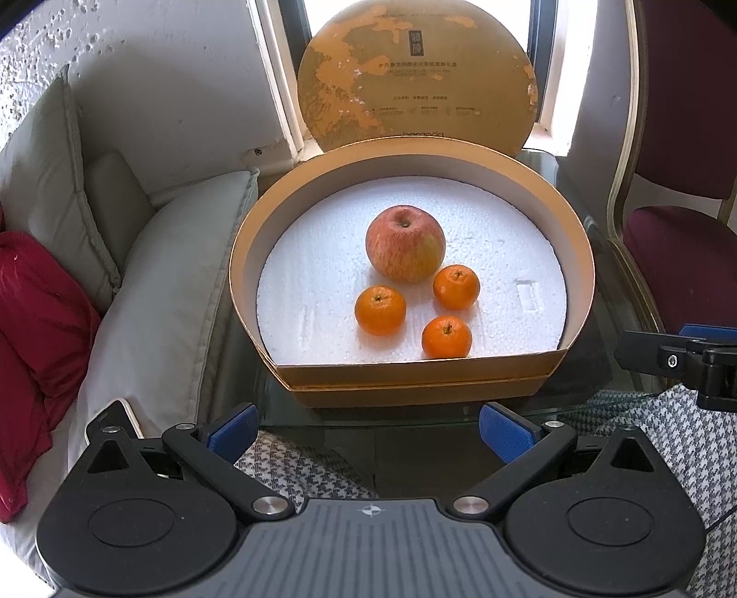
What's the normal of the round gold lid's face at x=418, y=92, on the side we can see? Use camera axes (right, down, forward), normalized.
[-0.10, 0.35, -0.93]
